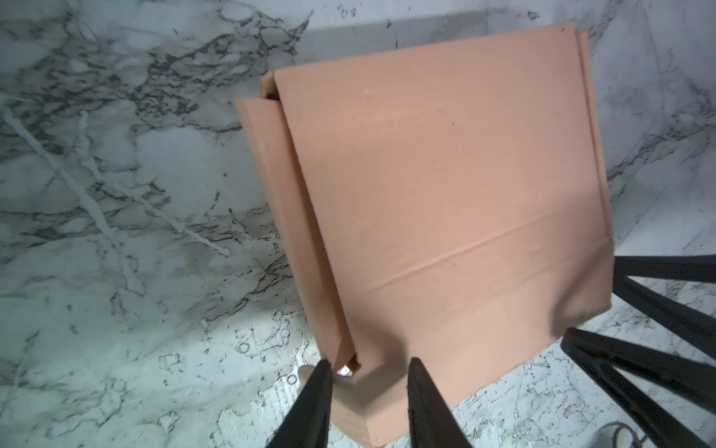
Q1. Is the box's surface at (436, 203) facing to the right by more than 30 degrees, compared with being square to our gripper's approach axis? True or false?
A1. false

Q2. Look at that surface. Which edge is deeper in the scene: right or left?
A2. right

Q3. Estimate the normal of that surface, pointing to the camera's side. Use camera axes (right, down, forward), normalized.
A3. [0.25, 0.02, -0.97]

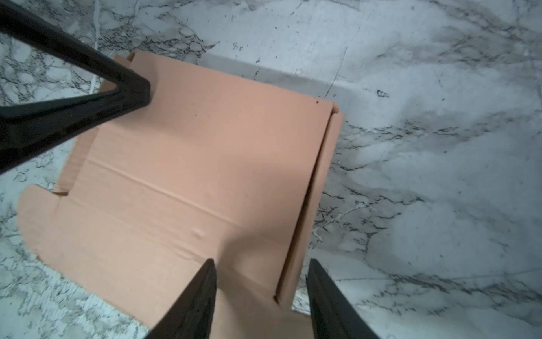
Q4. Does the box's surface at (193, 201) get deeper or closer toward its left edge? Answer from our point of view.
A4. deeper

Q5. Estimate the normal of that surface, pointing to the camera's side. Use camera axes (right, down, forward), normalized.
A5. [-0.09, -0.14, -0.99]

